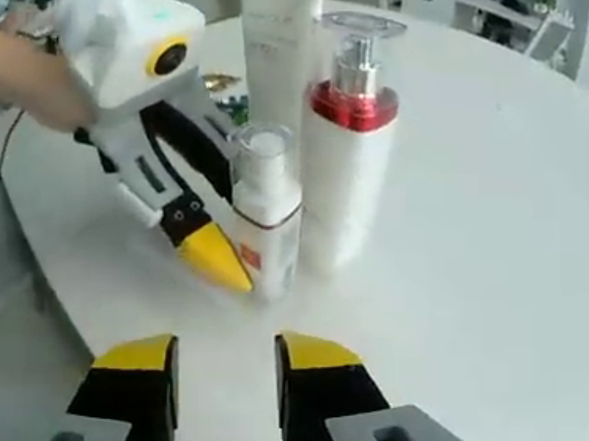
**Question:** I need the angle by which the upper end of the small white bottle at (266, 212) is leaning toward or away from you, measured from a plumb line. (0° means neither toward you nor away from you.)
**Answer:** 8° away

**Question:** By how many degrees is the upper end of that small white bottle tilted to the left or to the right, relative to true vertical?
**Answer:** 2° left

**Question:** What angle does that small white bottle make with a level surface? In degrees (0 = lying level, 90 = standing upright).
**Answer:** 82°

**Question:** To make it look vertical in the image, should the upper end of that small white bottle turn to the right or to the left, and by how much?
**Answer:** turn it 4° right

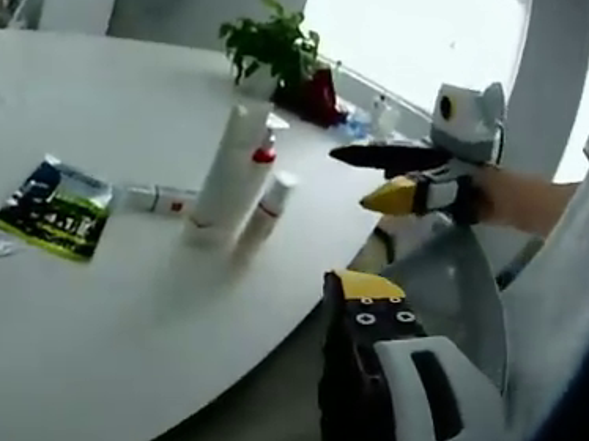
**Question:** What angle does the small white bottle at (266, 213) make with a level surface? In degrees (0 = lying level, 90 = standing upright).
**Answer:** 86°

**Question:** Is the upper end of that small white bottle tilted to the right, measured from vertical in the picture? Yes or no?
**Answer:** yes

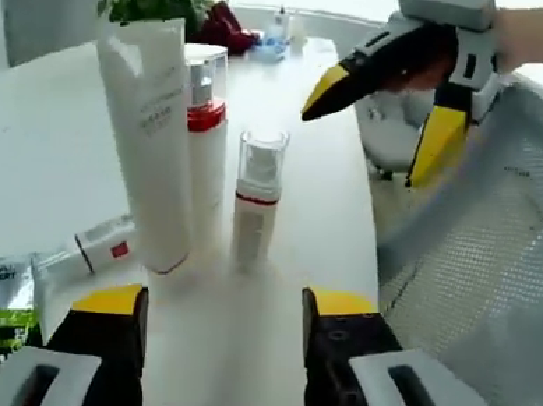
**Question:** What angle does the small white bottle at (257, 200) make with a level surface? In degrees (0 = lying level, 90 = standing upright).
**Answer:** 86°

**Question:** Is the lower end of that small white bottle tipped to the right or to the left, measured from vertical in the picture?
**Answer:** left

